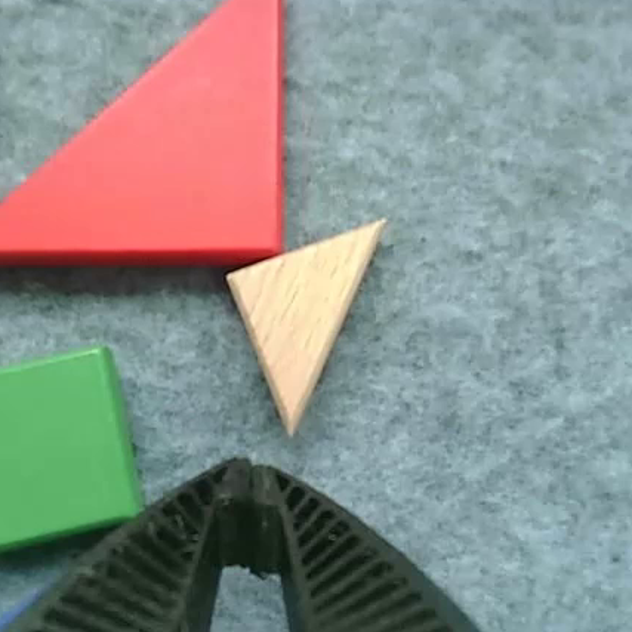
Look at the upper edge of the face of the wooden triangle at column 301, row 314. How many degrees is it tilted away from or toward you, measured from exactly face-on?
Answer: away from me by 12°
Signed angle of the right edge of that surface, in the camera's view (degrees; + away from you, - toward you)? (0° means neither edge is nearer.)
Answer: 0
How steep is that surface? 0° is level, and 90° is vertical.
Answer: 0°
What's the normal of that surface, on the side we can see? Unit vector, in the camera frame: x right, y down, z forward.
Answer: (0.03, -0.21, -0.98)
